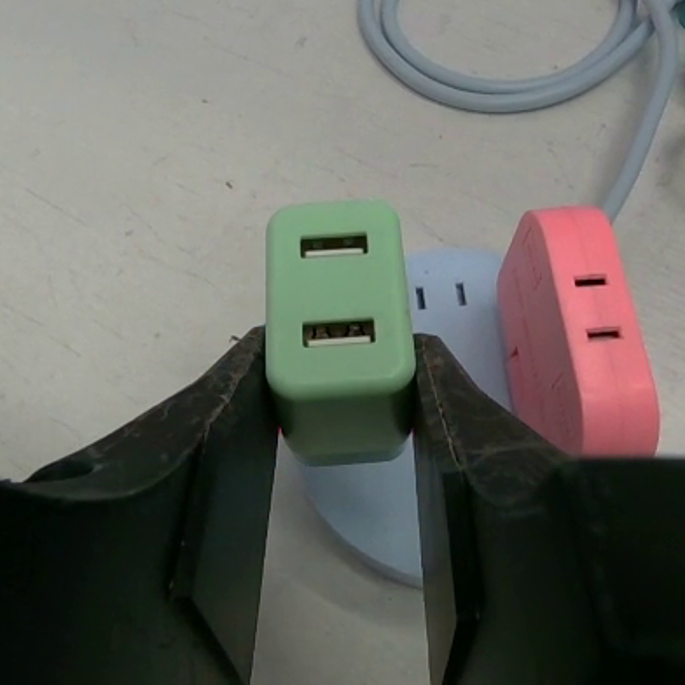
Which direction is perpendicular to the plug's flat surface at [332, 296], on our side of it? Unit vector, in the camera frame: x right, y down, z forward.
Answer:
x=-0.05, y=-0.40, z=-0.92
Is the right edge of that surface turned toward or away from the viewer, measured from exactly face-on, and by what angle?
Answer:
4 degrees toward
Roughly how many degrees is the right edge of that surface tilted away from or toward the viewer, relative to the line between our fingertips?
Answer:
0 degrees
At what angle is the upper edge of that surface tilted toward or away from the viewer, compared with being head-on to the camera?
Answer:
27 degrees away
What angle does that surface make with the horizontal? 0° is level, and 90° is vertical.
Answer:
4 degrees
